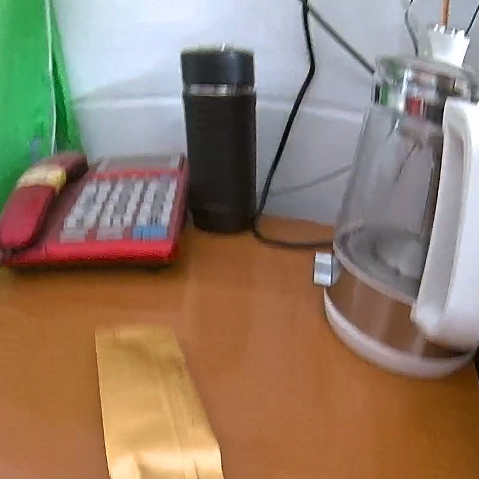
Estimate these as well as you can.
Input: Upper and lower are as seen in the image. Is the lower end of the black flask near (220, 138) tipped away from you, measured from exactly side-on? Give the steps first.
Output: Ends: lower (225, 233); upper (213, 46)
Axis, upper to lower (right, down, forward): [-0.01, 0.90, 0.43]
Result: Yes
